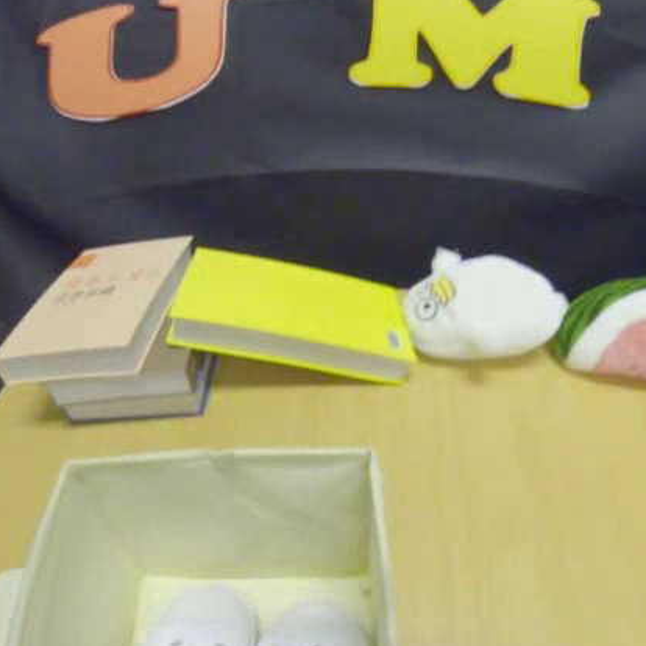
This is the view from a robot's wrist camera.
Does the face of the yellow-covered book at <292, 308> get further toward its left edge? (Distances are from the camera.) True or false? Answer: False.
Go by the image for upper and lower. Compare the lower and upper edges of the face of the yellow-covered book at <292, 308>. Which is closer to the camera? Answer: Lower.
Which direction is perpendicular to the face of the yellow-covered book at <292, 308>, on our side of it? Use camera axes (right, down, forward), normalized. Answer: [0.33, -0.78, -0.53]
